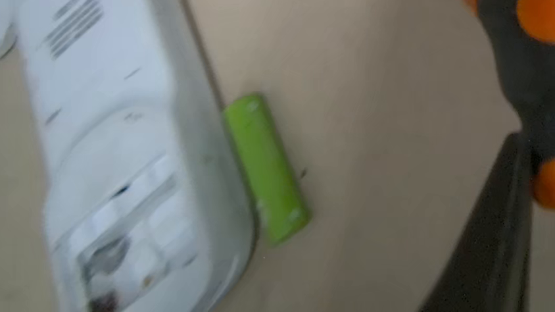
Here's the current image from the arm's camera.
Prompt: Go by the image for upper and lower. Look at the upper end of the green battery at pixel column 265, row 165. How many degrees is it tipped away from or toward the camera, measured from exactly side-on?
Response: away by 11 degrees

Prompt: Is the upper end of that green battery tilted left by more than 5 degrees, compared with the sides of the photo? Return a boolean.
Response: true

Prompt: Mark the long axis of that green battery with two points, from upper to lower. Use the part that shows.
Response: column 241, row 97 and column 290, row 236

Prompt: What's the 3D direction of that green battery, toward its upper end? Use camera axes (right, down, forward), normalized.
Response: x=-0.42, y=-0.89, z=0.19

